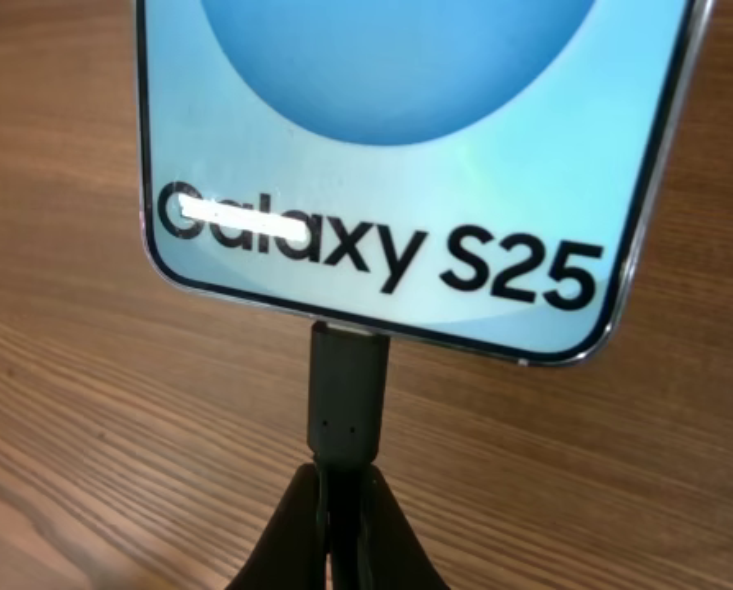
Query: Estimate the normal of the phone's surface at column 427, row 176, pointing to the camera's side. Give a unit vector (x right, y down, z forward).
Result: (-0.23, 0.27, -0.93)
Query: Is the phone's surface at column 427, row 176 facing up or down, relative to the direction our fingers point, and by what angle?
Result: 8 deg up
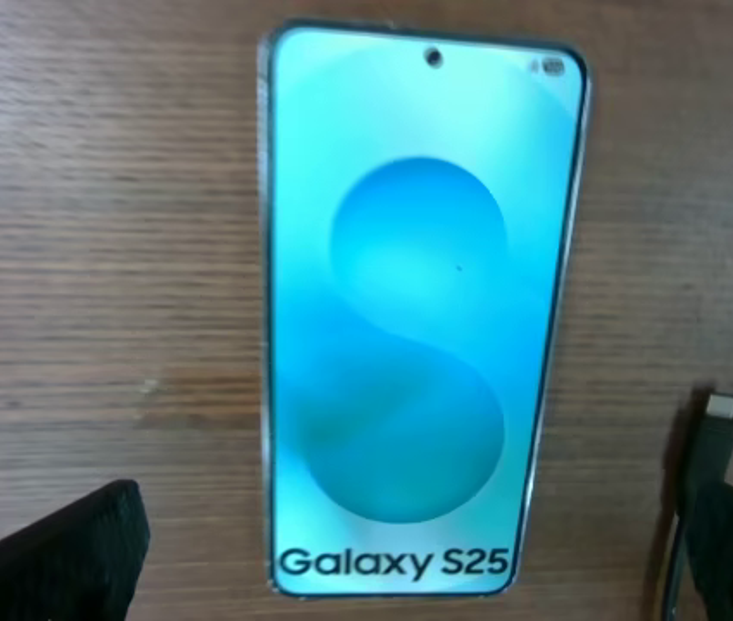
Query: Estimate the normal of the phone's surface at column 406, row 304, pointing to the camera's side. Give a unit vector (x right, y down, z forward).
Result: (0.02, 0.28, -0.96)
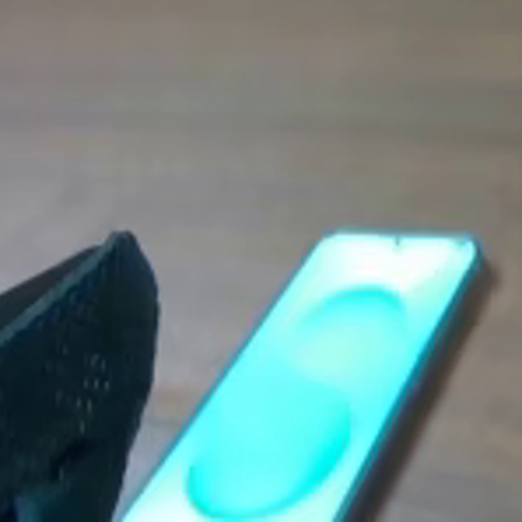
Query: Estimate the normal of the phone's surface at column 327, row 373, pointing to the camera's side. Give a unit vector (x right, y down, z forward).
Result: (-0.32, -0.76, -0.57)
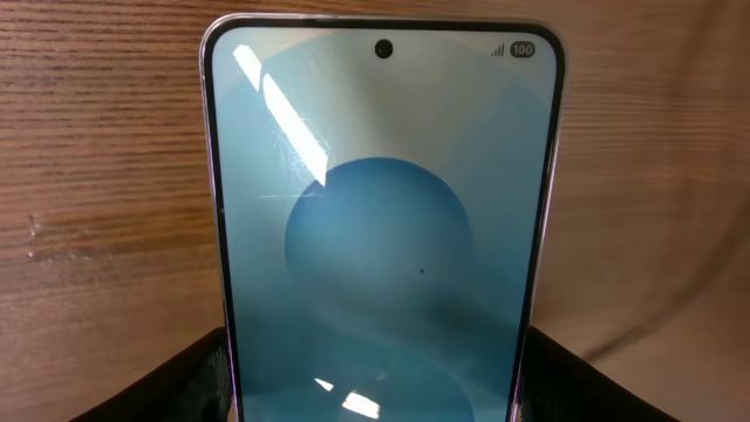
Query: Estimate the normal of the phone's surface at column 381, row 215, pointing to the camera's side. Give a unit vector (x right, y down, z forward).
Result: (-0.01, 0.29, -0.96)
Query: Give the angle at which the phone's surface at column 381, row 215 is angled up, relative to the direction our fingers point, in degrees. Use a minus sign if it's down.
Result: 9
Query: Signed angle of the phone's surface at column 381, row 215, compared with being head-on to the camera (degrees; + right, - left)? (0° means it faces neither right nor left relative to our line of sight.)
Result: 1
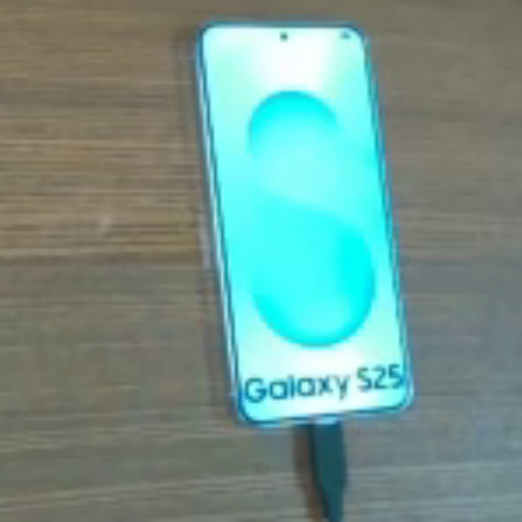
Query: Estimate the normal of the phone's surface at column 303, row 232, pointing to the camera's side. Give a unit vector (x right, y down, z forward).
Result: (0.41, -0.17, -0.90)
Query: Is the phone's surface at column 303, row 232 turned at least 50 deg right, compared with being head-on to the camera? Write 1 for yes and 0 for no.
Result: 0
